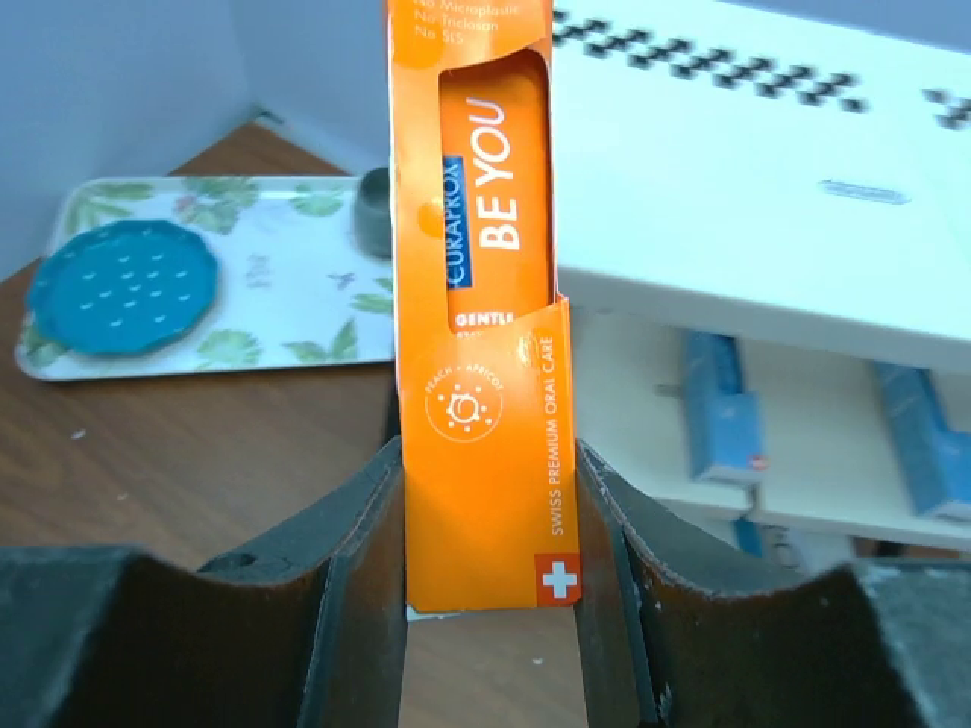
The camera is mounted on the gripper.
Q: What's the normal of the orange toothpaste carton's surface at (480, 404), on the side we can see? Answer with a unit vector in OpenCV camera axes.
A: (0.04, -0.10, -0.99)
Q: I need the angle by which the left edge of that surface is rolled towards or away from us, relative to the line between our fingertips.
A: 4 deg towards
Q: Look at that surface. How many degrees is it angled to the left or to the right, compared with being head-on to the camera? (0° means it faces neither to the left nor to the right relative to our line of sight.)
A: 2 deg right
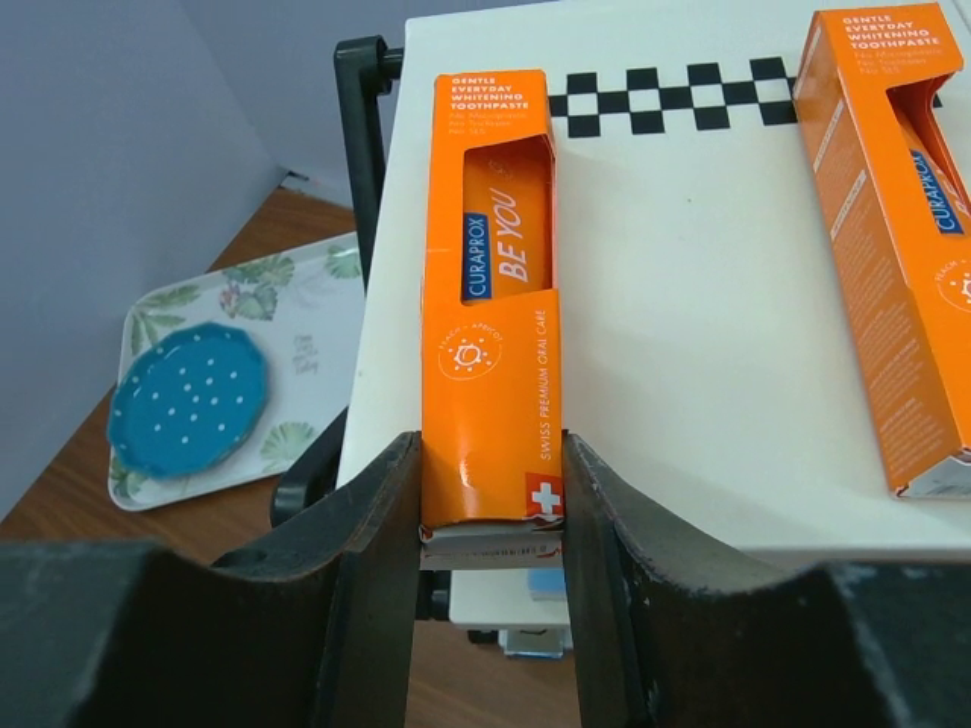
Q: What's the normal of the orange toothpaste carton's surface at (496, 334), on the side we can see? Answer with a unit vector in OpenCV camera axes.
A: (-0.08, -0.47, -0.88)
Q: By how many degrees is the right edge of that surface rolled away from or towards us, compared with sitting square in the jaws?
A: 4 deg towards
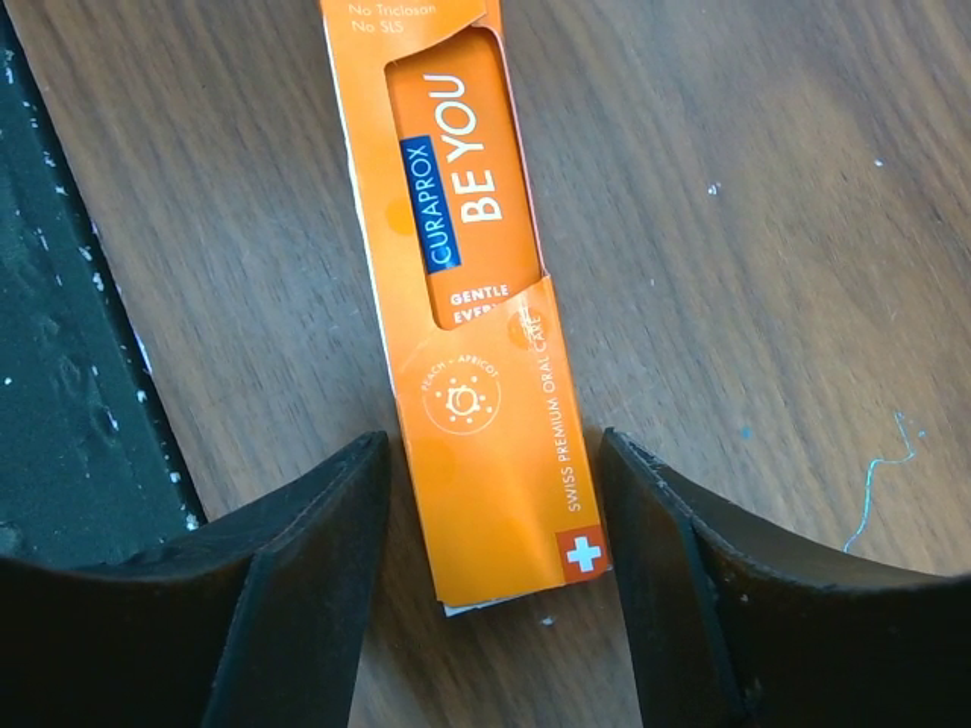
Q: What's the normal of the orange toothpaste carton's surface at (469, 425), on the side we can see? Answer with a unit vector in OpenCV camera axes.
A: (-0.02, -0.13, -0.99)
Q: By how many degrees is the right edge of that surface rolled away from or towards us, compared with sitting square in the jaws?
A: 0 deg
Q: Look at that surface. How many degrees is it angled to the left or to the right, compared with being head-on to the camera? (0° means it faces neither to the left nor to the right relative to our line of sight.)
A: 3 deg left
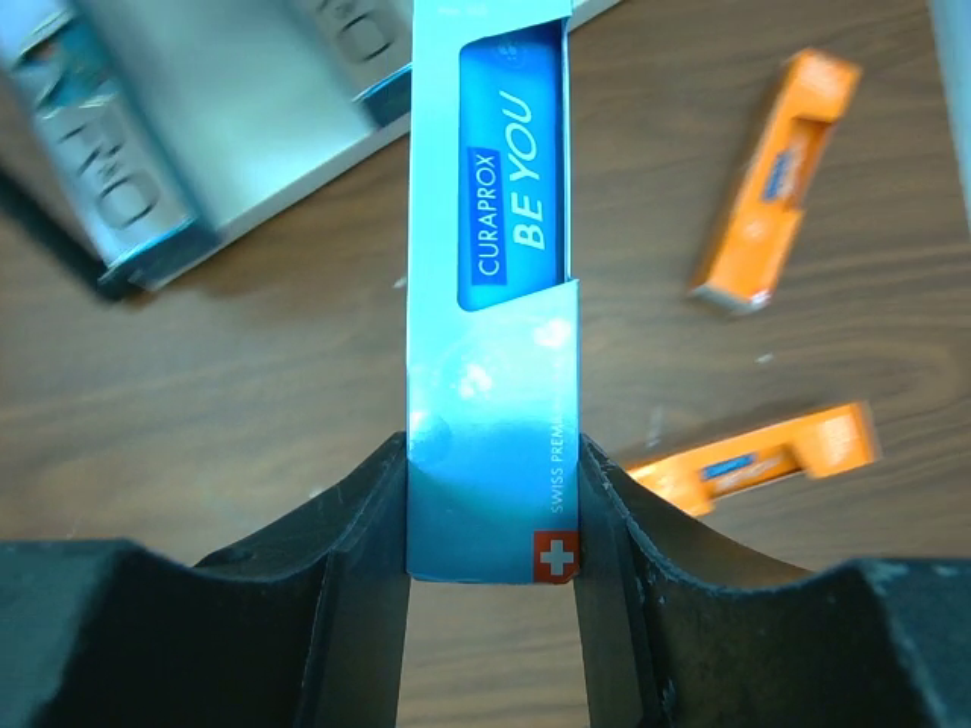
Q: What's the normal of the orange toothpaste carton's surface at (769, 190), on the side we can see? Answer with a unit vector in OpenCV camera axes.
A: (0.00, -0.04, -1.00)
